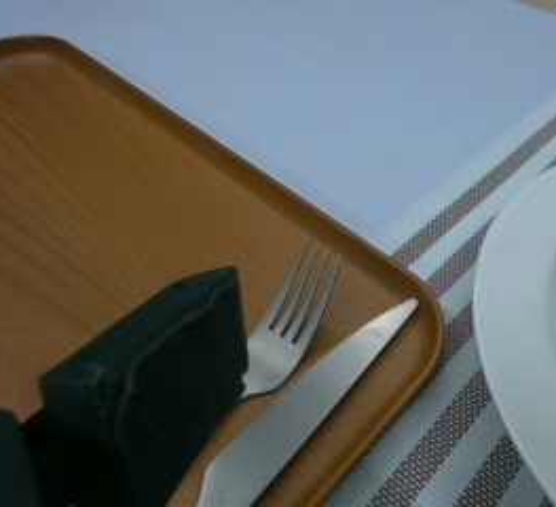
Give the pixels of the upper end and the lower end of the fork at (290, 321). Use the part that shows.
(327, 247) and (251, 401)
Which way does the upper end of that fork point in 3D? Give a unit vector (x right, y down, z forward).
(0.43, -0.81, 0.40)
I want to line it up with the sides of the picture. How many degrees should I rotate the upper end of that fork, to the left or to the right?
Turn it left by 26 degrees.
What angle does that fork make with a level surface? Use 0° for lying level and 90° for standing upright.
10 degrees.
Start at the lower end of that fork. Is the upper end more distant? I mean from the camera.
Yep.
